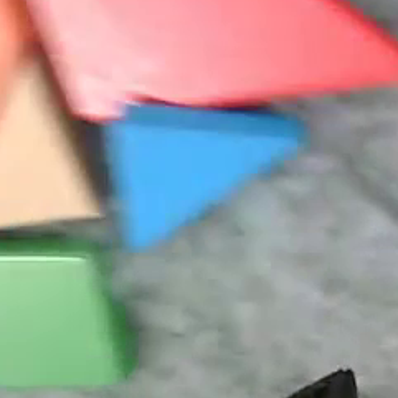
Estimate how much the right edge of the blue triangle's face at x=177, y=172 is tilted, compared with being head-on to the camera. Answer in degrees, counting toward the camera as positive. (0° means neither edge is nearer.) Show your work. Normal (right, down, forward): x=-0.23, y=0.51, z=-0.83
Result: 17
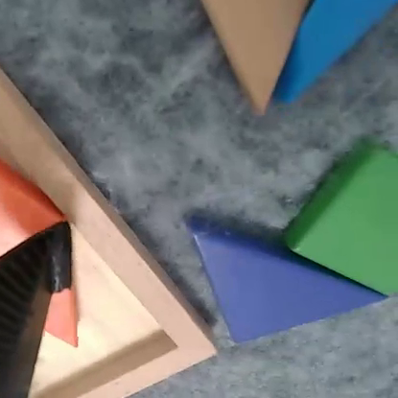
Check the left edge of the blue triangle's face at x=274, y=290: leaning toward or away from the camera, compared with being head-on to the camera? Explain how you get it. Normal (right, down, forward): x=0.17, y=0.51, z=-0.84
Result: Toward the camera
